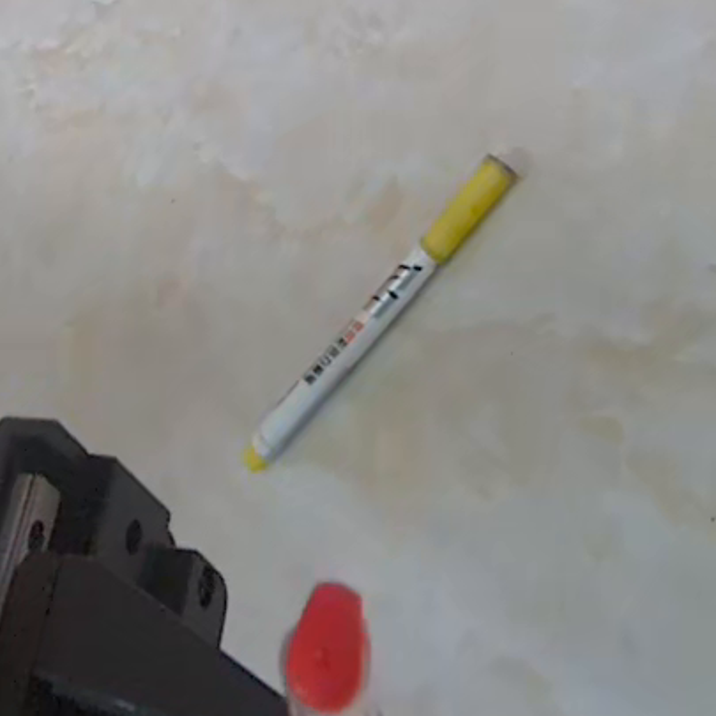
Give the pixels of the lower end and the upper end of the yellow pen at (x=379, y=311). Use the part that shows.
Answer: (x=246, y=465) and (x=506, y=164)
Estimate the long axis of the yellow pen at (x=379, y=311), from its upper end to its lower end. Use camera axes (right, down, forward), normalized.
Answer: (-0.67, 0.67, 0.31)
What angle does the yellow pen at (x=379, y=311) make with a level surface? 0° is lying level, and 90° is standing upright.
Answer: 0°
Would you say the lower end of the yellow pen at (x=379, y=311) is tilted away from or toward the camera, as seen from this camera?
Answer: away
